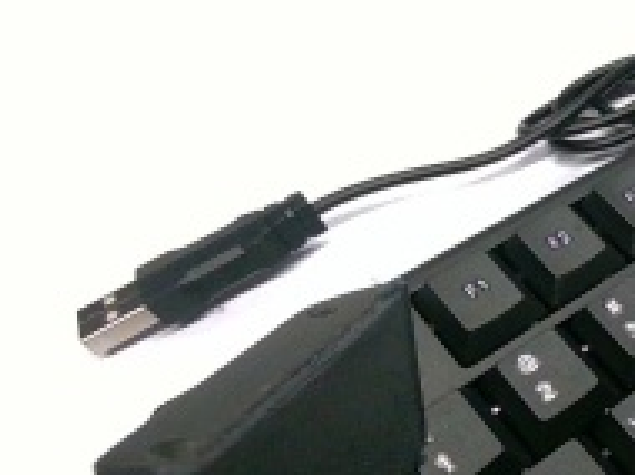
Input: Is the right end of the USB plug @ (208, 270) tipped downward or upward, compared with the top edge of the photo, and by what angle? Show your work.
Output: Ends: right (315, 210); left (82, 340)
Result: 29 degrees up.
